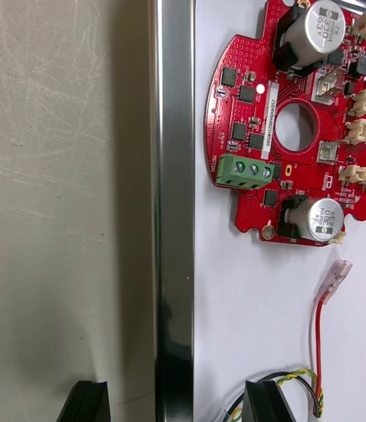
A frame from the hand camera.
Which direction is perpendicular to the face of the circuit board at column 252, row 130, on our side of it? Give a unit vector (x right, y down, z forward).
x=0.28, y=0.05, z=-0.96
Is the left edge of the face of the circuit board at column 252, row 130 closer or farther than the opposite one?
Closer.
